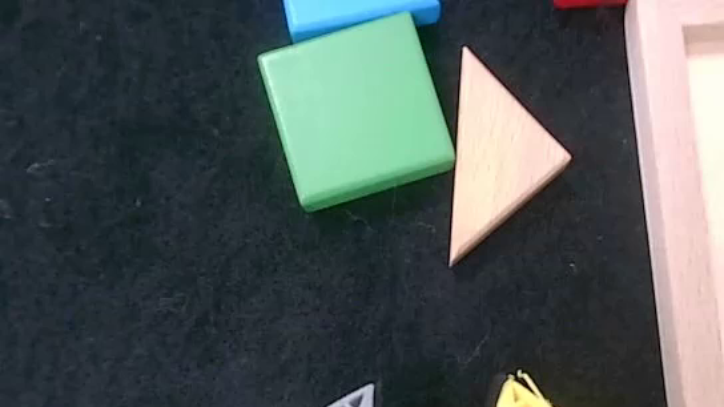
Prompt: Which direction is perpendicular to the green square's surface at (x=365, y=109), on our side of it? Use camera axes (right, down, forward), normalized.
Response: (-0.10, -0.25, -0.96)

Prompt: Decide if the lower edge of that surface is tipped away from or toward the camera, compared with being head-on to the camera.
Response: Toward the camera.

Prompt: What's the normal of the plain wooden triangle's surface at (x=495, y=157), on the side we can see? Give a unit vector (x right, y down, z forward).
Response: (-0.12, -0.28, -0.95)

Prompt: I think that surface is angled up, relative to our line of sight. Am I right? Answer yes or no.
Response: Yes.

